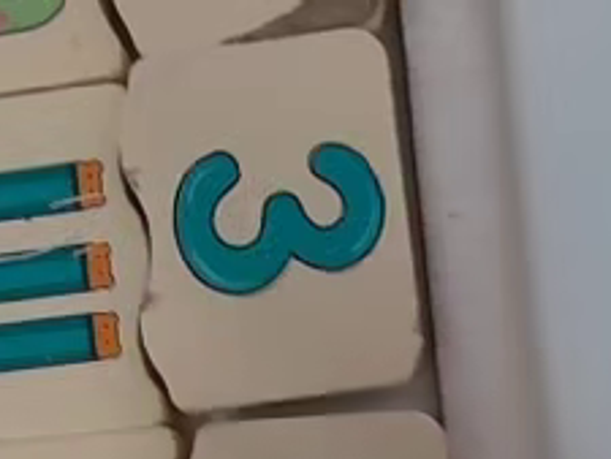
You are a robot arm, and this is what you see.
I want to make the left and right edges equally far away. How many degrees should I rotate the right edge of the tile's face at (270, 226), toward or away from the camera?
turn it away from the camera by 7°

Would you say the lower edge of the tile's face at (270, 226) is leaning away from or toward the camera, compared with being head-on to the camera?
toward the camera

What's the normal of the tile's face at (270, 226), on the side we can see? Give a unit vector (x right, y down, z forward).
x=-0.09, y=-0.28, z=-0.96

